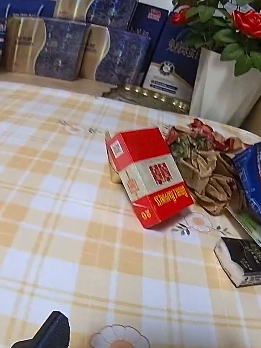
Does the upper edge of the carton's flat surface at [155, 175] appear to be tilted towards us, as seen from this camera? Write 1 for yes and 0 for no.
0
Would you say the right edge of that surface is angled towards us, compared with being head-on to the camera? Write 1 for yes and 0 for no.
0
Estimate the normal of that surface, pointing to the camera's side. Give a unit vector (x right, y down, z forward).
x=0.59, y=-0.37, z=-0.72
